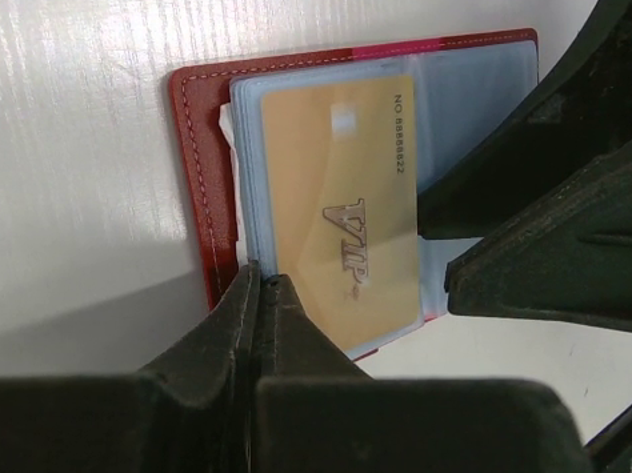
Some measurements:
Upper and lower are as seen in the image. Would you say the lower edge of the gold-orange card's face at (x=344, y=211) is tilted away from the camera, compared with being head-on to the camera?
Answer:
yes
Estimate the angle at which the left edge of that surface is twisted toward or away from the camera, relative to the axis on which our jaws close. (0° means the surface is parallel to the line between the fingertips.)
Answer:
toward by 30 degrees
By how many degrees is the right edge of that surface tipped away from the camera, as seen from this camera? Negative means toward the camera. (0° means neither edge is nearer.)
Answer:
36
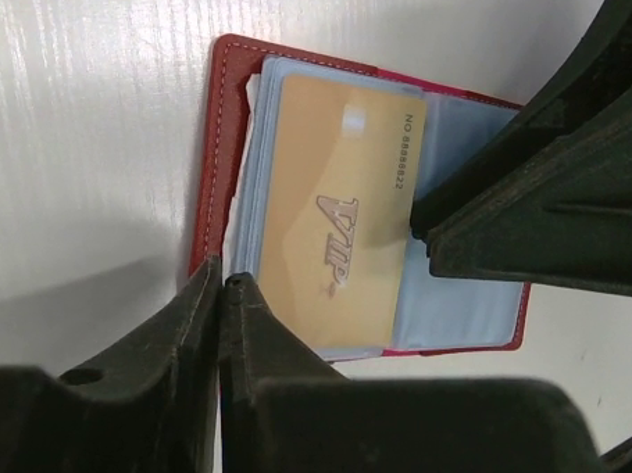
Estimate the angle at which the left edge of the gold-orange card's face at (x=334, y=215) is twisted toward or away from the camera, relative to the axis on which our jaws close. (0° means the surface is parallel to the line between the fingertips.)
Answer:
toward by 24 degrees
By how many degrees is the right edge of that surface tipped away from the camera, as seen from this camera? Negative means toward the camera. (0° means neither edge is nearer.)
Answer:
33
